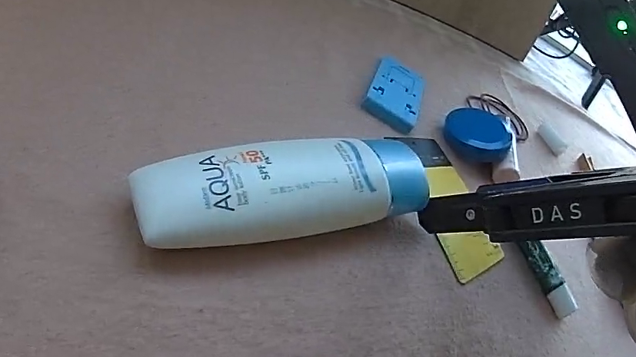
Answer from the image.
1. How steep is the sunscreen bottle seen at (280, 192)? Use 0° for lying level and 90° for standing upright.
4°
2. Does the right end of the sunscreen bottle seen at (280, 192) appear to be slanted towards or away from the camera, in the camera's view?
away
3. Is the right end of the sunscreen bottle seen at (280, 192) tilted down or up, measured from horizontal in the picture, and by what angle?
8° up
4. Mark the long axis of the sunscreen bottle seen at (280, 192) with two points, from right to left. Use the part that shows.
(427, 175) and (133, 214)
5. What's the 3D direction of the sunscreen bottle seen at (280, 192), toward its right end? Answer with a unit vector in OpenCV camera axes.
[0.86, -0.10, 0.50]
